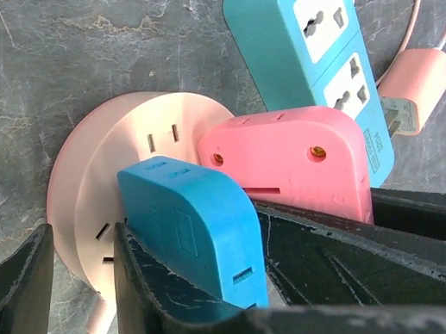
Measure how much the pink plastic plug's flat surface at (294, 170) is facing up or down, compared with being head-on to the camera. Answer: Down by 27°
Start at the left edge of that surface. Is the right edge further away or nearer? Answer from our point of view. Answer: Nearer
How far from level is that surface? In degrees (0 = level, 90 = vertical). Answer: 75°
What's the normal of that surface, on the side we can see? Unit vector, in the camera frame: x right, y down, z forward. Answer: [-0.46, 0.42, -0.78]
